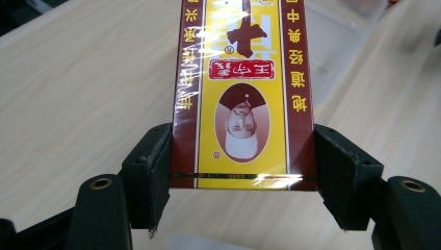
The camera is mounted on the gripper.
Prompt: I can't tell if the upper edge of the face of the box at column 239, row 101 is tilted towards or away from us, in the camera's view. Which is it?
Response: Away

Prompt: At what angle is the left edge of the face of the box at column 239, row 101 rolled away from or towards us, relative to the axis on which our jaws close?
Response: Away by 1°

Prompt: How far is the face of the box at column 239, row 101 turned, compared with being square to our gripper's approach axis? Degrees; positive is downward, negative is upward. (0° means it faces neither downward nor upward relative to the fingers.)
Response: -34

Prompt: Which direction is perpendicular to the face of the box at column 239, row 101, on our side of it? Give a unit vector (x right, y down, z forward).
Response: x=-0.01, y=-0.26, z=-0.97

